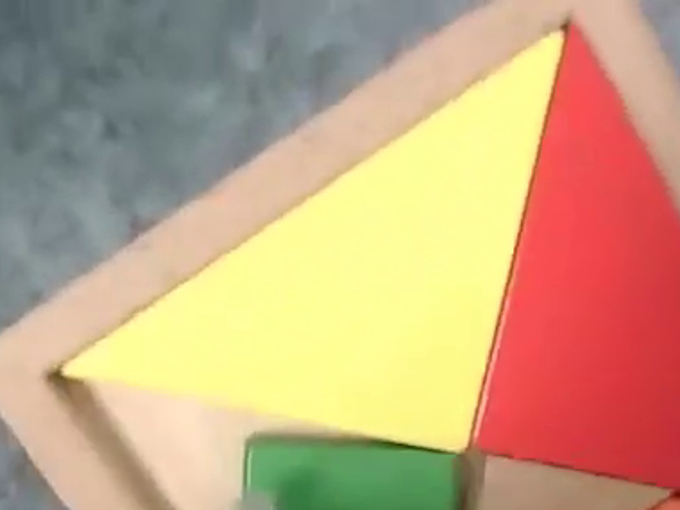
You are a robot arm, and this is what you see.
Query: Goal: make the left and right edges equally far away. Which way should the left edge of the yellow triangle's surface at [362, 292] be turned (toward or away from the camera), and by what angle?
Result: turn it away from the camera by 7 degrees
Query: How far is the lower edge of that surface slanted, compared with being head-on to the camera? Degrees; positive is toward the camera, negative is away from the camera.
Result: 1
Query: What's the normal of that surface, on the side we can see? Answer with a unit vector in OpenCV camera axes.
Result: (0.09, -0.06, -0.99)
